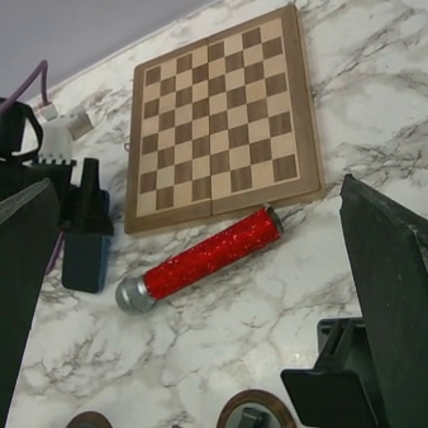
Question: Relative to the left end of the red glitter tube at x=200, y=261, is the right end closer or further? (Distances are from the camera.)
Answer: Closer

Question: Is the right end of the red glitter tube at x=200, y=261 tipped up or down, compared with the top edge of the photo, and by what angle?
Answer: Up by 28°

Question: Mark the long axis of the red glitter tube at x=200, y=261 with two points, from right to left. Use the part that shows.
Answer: x=279, y=219 and x=118, y=305

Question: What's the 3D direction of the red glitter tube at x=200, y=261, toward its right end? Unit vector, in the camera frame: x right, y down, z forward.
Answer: [0.83, -0.46, -0.32]

